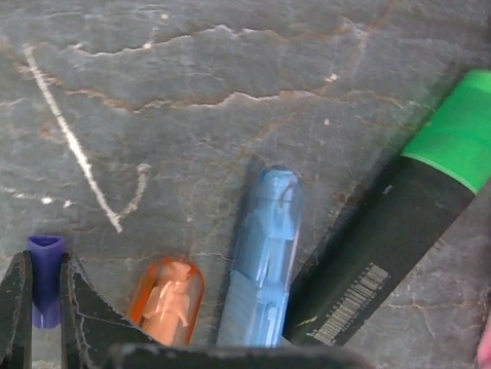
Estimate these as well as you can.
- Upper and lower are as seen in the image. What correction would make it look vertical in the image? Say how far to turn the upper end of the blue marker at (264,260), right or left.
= turn it left by 10 degrees
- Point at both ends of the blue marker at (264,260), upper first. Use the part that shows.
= (281,167) and (247,353)
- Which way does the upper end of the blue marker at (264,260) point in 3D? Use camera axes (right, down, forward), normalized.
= (0.15, -0.99, 0.01)
